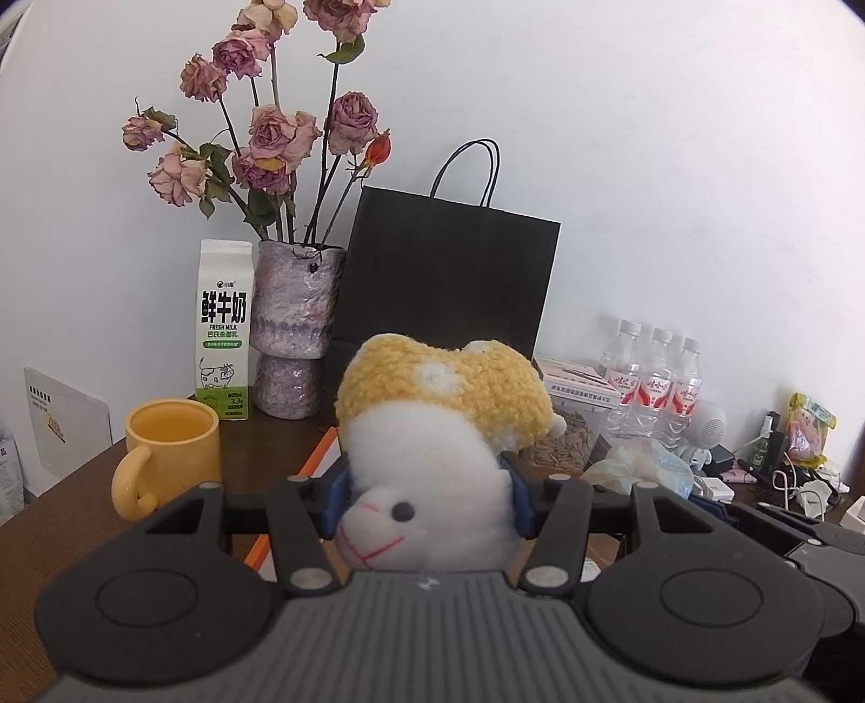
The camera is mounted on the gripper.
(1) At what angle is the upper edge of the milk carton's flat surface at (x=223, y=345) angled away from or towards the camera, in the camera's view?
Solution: 15 deg towards the camera
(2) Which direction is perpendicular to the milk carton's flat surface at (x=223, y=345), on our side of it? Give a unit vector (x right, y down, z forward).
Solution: (0.55, 0.28, -0.79)
